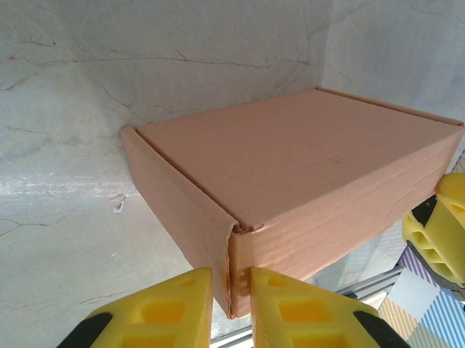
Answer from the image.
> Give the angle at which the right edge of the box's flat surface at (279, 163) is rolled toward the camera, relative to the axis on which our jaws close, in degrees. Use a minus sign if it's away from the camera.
1
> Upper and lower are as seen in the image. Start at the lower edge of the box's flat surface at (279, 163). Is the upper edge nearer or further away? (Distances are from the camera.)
further away
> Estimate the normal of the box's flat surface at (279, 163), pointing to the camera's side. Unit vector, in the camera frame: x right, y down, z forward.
[-0.01, -0.87, -0.50]
